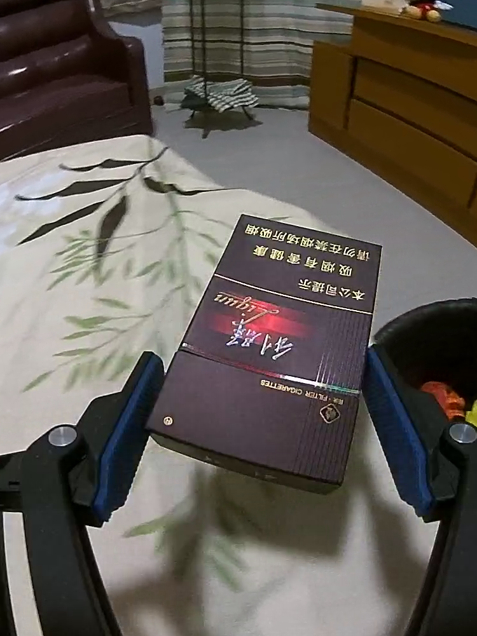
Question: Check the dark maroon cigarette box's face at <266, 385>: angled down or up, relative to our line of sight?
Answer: Up.

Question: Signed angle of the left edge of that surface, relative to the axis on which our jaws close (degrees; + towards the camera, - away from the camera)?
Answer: 4

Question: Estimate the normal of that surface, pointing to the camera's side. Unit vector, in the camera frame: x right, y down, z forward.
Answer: x=0.04, y=-0.58, z=-0.81

